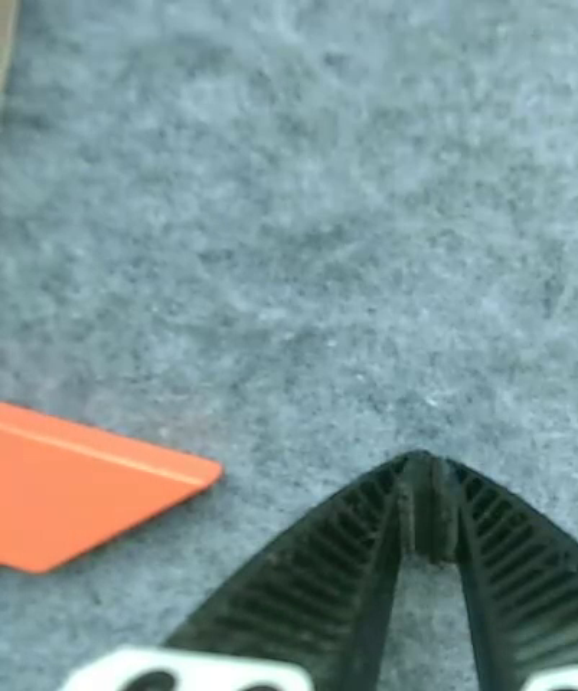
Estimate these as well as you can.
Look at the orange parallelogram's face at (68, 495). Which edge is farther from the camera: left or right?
left
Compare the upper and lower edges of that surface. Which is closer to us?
upper
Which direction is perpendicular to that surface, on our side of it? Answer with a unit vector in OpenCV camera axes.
x=-0.25, y=0.18, z=-0.95
